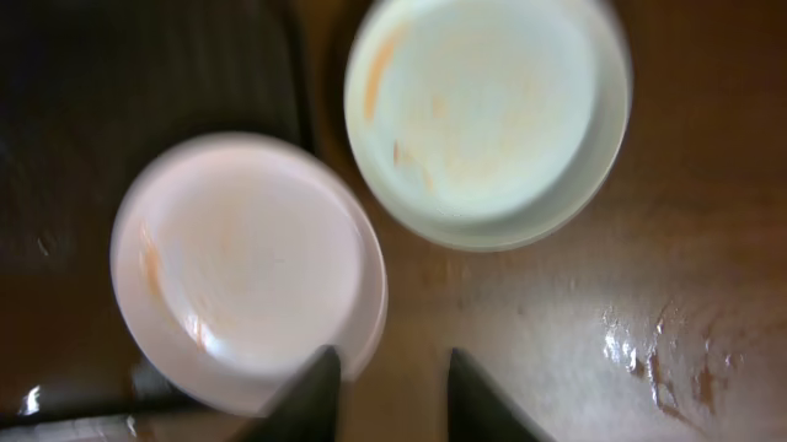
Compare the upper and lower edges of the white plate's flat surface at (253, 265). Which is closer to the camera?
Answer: Upper.
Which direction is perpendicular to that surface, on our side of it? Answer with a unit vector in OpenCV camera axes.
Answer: (0.06, 0.14, -0.99)
